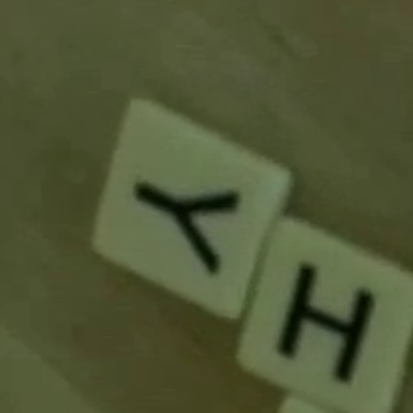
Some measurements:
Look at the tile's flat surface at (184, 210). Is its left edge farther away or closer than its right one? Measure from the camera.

Farther away

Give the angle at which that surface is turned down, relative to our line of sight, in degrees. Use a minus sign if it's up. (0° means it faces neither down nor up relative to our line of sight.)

5

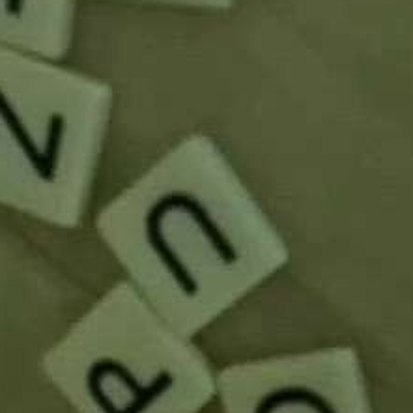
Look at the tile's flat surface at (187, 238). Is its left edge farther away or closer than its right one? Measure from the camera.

Farther away

